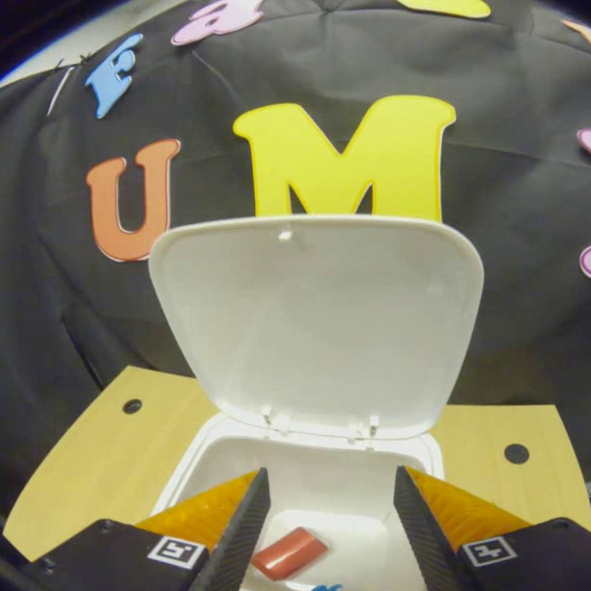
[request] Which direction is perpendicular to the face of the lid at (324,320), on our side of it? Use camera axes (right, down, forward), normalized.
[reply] [-0.22, 0.50, -0.84]
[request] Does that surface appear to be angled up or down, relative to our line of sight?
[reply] Down
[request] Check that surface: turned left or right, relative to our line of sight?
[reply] Left
